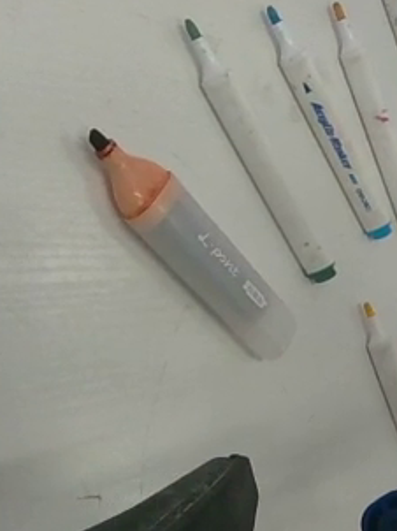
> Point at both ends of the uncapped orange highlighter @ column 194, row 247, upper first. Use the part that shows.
column 90, row 130 and column 285, row 351
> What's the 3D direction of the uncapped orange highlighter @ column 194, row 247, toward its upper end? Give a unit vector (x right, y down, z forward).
[-0.61, -0.69, -0.40]
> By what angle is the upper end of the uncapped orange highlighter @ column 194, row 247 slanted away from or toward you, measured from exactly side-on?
toward me by 23°
